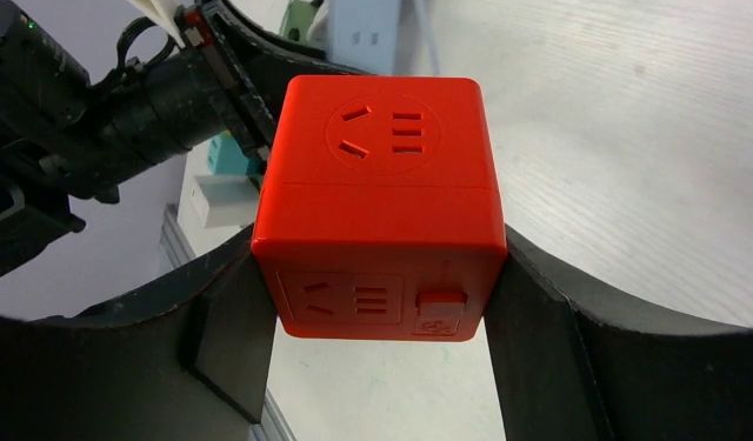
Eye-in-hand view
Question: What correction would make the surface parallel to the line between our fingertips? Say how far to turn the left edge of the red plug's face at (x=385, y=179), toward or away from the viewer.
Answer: Turn it 1° toward the viewer

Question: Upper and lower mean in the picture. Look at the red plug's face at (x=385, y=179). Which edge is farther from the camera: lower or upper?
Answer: The upper edge

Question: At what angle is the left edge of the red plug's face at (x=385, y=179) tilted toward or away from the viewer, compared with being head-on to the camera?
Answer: 1° away from the viewer

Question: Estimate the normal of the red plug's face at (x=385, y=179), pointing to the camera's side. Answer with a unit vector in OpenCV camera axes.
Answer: (-0.03, -0.49, -0.87)

